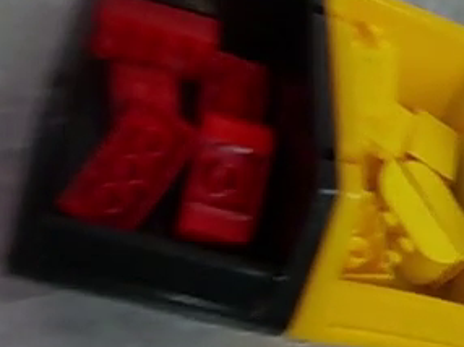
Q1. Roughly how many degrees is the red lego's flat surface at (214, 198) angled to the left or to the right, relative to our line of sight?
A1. Right by 19 degrees

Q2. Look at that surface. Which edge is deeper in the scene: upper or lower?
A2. Upper

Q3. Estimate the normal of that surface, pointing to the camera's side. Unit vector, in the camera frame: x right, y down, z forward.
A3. (0.35, -0.22, -0.91)

